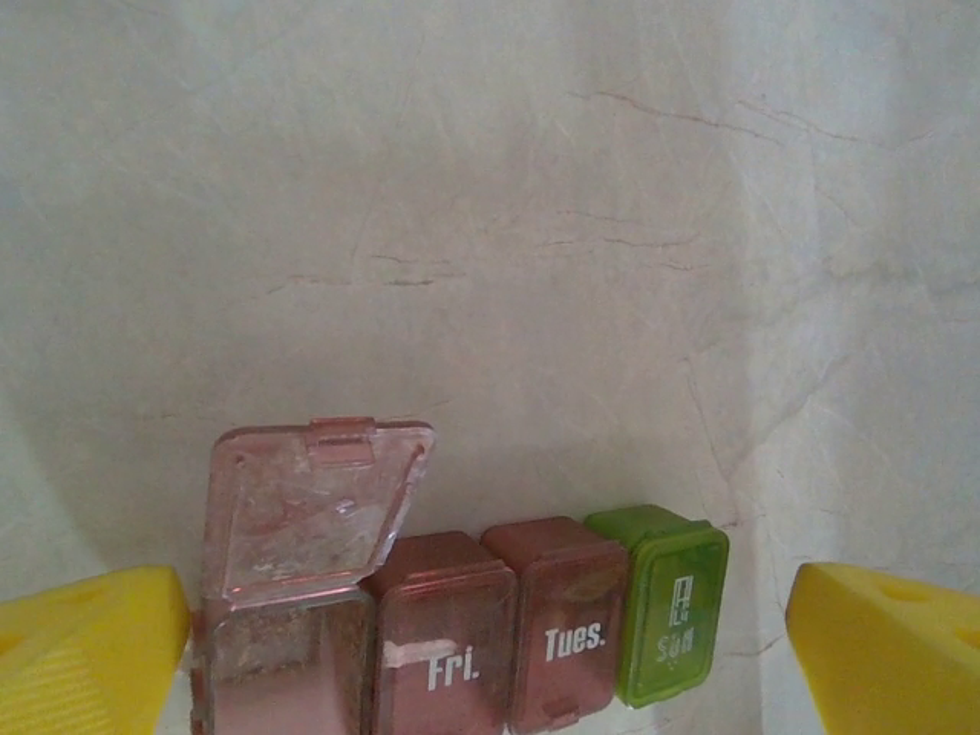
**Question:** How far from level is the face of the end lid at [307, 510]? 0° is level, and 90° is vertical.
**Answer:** 17 deg

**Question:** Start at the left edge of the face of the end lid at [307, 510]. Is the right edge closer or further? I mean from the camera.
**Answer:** further

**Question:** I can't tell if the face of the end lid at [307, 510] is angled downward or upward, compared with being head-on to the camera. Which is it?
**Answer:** down

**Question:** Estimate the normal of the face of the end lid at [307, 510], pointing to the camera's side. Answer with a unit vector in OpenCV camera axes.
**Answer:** x=0.39, y=0.42, z=-0.82

